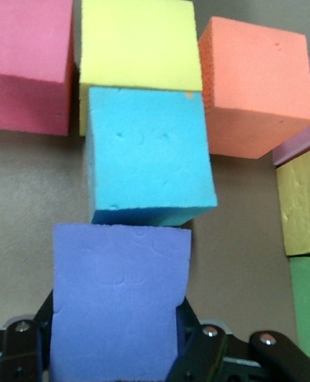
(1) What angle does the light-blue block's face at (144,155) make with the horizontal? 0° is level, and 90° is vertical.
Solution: 3°
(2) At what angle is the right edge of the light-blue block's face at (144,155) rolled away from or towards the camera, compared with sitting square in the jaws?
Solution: away from the camera by 12°
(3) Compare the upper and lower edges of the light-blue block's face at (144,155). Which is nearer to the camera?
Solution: the lower edge
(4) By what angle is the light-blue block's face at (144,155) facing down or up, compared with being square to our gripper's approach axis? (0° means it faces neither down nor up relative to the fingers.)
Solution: up by 22°
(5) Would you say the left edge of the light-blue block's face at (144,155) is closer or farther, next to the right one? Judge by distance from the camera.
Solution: closer
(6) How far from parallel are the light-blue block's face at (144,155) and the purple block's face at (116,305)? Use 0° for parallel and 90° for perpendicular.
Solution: 5°
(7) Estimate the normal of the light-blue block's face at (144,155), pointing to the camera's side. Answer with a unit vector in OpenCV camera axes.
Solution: x=0.25, y=-0.30, z=-0.92
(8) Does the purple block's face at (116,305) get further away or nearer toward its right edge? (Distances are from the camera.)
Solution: further away
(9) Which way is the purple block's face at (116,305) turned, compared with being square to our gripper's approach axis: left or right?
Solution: right
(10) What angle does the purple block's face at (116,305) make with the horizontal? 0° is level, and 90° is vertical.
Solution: 3°
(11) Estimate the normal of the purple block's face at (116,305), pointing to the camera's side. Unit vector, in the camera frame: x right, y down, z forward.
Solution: x=0.28, y=-0.22, z=-0.93
